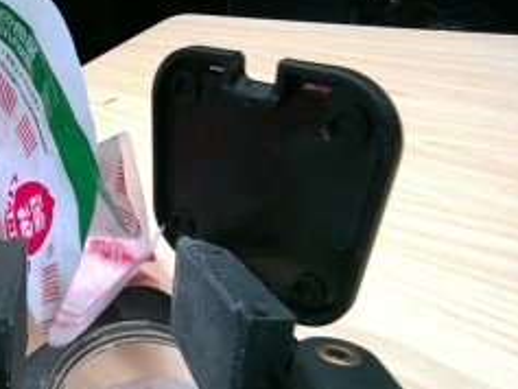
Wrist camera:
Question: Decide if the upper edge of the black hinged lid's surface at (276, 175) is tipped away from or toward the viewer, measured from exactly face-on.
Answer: toward

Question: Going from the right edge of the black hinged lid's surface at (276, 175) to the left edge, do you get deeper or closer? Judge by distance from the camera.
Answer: deeper

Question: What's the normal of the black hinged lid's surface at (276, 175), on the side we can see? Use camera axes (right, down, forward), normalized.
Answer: x=-0.61, y=0.35, z=-0.71

